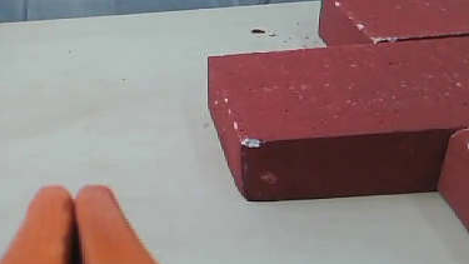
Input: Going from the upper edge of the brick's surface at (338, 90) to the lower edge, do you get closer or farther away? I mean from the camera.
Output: closer
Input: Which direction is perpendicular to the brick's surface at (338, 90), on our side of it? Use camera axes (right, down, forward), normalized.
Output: (0.04, -0.83, -0.56)
